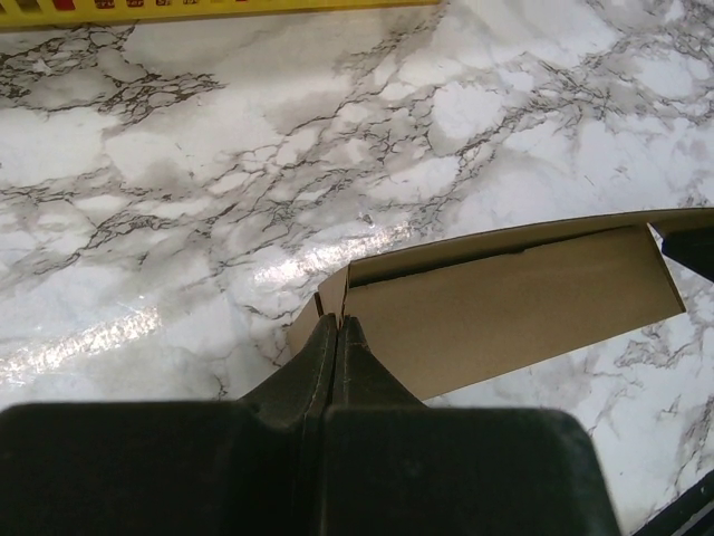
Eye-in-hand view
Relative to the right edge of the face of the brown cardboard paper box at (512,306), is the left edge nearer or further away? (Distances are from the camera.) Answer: Nearer
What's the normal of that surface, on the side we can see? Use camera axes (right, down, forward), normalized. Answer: (0.20, -0.18, -0.96)
